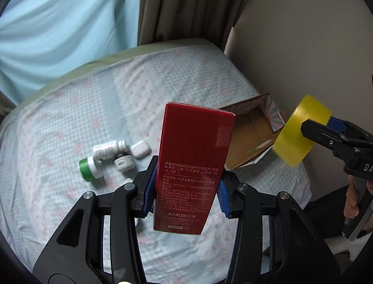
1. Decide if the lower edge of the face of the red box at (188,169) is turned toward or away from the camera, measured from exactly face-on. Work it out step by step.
Normal (right, down, forward): x=0.05, y=0.23, z=-0.97
Result: away
